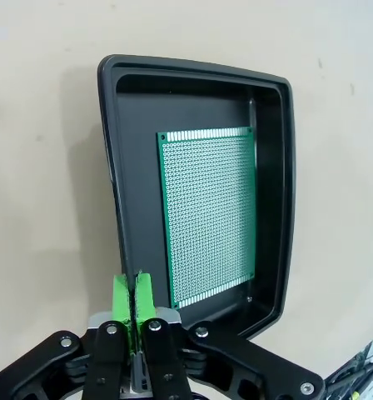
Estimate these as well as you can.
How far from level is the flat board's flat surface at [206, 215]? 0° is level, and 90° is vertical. 6°
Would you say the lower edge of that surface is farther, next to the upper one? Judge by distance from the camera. yes
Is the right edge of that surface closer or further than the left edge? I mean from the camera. further
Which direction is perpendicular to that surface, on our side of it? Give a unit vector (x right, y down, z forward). [0.54, 0.17, -0.82]
